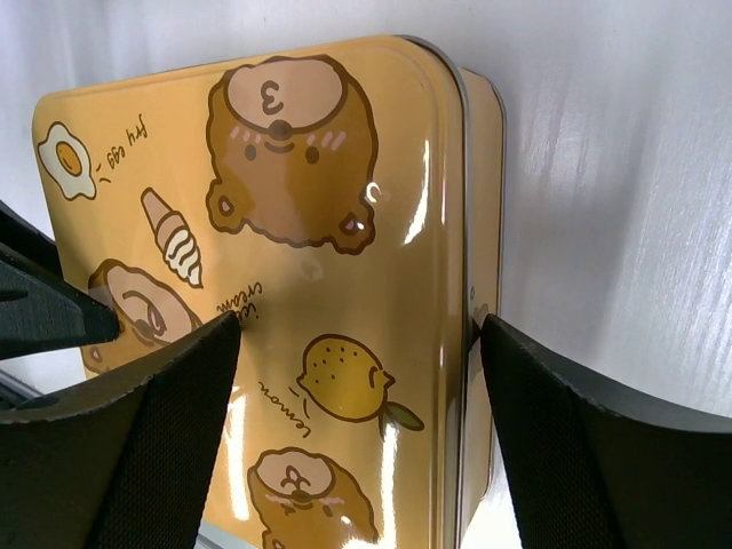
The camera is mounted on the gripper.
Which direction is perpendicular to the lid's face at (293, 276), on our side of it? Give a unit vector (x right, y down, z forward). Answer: [-0.48, 0.24, -0.84]
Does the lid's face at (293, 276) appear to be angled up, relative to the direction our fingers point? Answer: yes
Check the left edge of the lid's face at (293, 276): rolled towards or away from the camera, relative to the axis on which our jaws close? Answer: away
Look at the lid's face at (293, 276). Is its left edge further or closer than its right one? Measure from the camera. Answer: further
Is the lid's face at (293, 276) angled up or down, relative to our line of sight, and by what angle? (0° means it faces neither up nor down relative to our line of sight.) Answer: 18 degrees down
